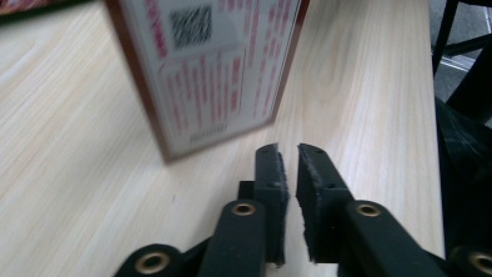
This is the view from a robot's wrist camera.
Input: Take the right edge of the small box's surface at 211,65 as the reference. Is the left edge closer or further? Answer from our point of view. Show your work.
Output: Normal (right, down, forward): [0.44, 0.78, -0.45]
Result: closer
